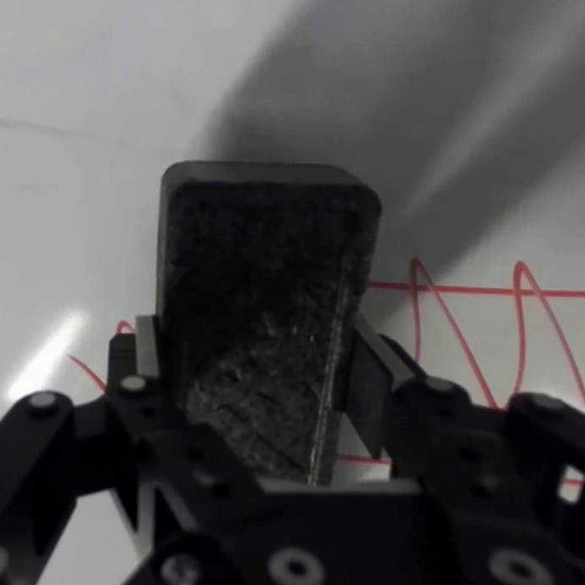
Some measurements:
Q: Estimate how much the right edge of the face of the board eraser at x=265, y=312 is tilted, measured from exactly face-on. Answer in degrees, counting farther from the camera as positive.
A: 12
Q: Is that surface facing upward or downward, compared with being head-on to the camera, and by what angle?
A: 21 degrees down.
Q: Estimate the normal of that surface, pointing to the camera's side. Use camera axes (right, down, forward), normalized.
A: x=0.23, y=0.31, z=-0.92
